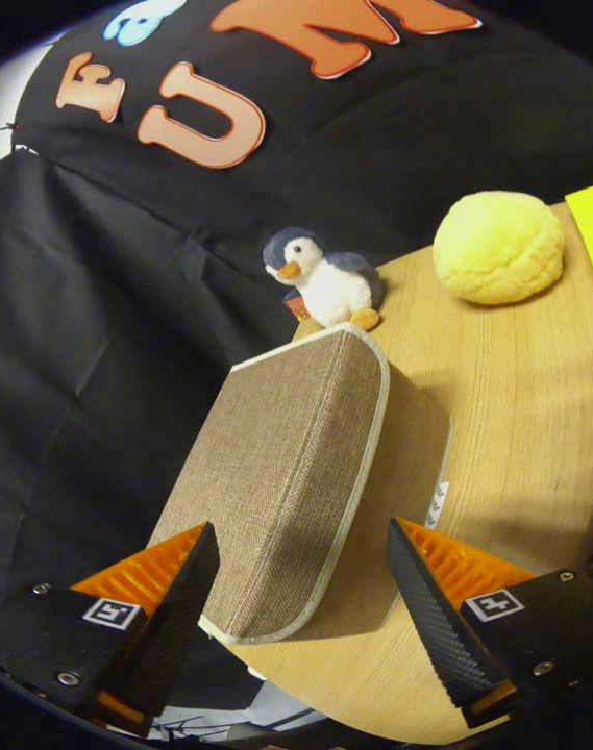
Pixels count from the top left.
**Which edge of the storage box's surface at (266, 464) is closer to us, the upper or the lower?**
lower

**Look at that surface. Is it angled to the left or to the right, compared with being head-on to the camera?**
left

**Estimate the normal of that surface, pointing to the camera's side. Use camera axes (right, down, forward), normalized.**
x=-0.71, y=-0.51, z=-0.49

